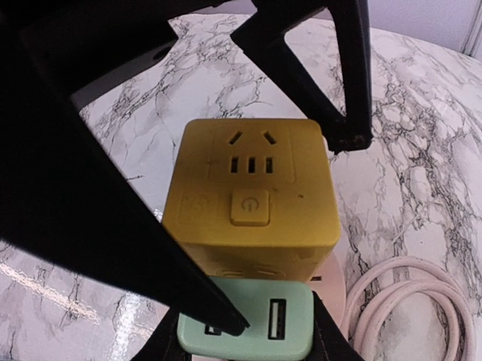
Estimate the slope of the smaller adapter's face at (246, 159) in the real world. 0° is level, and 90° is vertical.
0 deg
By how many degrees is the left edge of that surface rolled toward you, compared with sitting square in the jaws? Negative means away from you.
-3
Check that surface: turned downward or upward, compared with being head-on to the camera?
up
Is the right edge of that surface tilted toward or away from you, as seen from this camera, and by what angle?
2 deg toward
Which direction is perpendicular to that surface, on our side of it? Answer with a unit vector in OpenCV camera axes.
[-0.04, -0.59, -0.81]
